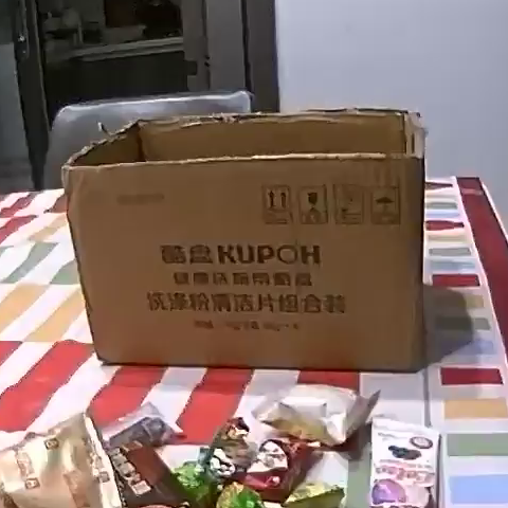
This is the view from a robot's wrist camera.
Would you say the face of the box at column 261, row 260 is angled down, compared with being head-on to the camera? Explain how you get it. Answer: Normal (right, down, forward): x=-0.20, y=0.42, z=-0.89
Result: yes
